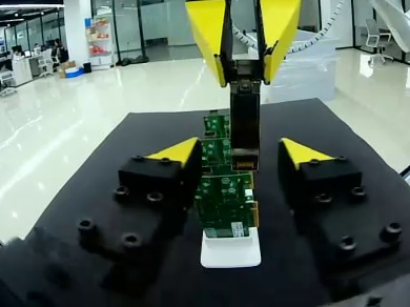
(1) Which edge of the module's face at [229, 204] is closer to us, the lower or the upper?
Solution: upper
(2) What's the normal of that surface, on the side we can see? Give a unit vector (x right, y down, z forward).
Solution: [-0.08, 0.56, -0.83]
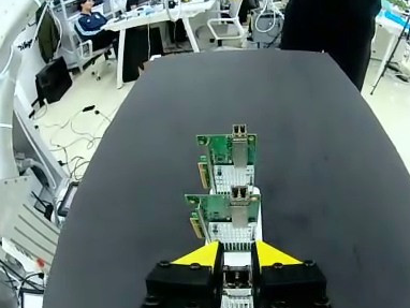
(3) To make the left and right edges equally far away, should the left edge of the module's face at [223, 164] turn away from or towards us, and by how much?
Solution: turn it 8 degrees towards us
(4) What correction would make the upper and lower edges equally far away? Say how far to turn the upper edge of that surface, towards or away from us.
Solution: turn it 45 degrees away from us
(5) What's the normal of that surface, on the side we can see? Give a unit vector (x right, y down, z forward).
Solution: [-0.16, 0.67, -0.73]
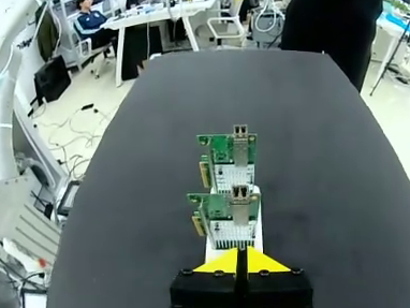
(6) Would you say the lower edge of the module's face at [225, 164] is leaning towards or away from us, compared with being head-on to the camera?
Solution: away
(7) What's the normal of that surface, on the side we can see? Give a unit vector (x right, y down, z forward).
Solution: [-0.13, 0.72, -0.68]
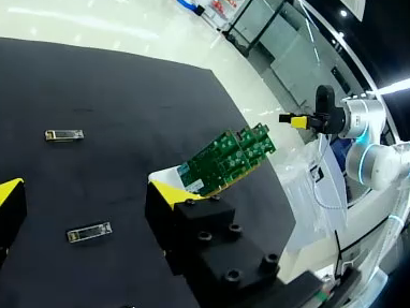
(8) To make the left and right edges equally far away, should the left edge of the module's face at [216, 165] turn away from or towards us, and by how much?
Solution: turn it 28 degrees towards us
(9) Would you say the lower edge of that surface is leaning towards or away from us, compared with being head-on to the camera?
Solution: away
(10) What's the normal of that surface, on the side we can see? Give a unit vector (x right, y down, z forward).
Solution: [-0.50, 0.15, -0.85]
